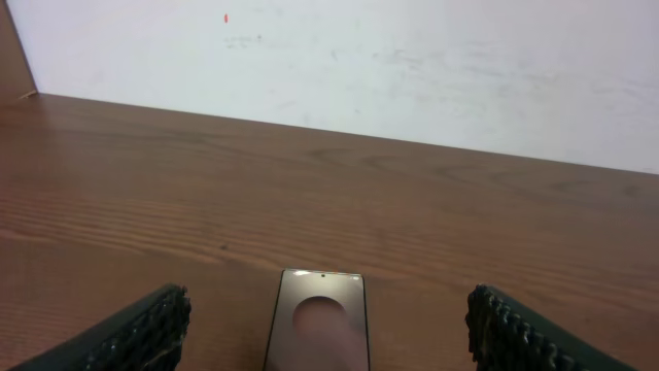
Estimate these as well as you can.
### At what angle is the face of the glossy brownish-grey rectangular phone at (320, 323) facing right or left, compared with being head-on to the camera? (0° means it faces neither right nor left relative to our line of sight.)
7 deg right

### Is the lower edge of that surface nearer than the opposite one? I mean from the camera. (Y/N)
Y

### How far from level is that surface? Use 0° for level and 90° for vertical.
1 deg

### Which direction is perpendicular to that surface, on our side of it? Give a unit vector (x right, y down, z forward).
x=0.12, y=-0.83, z=-0.54

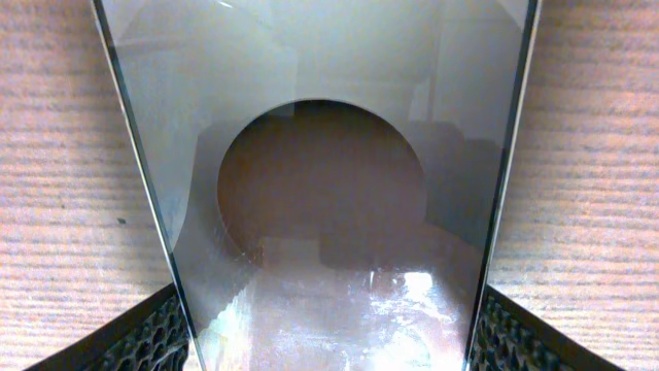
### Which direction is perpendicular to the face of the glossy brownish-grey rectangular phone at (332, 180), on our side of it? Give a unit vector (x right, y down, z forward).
x=-0.02, y=0.38, z=-0.93

